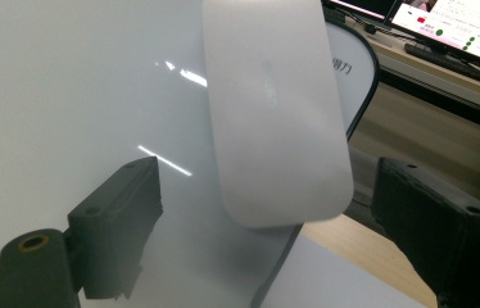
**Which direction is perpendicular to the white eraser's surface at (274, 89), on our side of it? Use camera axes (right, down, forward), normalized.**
(-0.16, -0.14, -0.98)

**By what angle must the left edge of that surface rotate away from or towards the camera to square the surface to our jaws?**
Turn it towards the camera by 9 deg

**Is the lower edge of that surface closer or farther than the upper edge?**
Closer

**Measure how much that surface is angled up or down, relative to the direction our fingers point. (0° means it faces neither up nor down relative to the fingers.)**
Up by 26 deg

